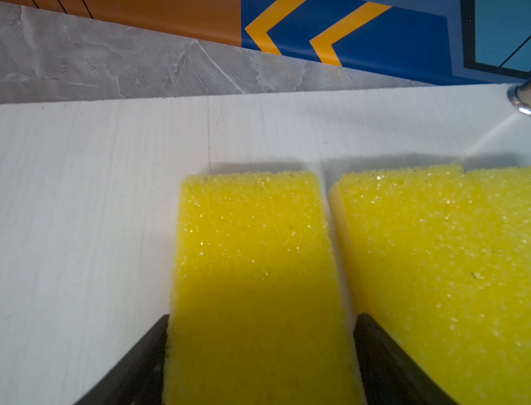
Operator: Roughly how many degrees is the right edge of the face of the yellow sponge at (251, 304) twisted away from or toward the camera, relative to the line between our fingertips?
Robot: away by 3°
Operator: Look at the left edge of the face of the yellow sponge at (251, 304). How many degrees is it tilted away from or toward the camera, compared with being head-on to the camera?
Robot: 0°
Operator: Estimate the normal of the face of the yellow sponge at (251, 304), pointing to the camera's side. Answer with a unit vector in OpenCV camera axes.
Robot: x=0.05, y=-0.42, z=-0.91
